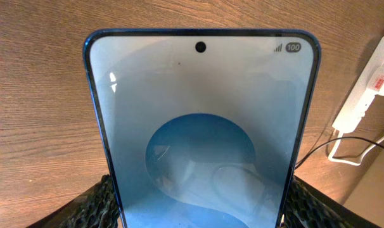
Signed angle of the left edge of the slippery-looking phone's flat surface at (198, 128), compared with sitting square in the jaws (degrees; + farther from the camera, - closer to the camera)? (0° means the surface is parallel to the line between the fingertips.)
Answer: 2
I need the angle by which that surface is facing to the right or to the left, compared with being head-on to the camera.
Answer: 3° left
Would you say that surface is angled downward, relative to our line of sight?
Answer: yes
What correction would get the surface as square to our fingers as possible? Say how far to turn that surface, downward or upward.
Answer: turn it 2° down
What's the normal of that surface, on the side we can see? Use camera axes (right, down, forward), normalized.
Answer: [-0.08, 0.40, -0.91]
